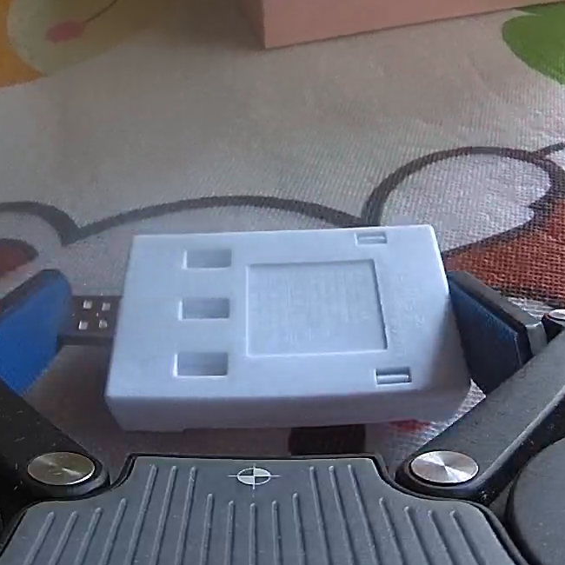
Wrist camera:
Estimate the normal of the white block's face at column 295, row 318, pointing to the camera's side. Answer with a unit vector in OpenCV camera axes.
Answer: x=0.03, y=-0.59, z=-0.80
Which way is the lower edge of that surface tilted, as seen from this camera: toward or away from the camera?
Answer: toward
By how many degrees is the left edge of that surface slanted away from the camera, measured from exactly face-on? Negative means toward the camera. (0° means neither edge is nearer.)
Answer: -3
